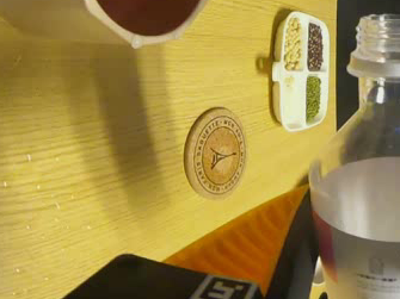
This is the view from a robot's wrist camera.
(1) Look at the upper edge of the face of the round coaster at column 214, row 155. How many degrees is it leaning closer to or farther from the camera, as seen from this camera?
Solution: 8° closer to the camera.
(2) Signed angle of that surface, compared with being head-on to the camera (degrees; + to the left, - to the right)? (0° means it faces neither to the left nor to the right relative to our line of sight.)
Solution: -49
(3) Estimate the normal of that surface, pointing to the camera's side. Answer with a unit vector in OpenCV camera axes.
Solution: x=0.73, y=0.09, z=-0.68
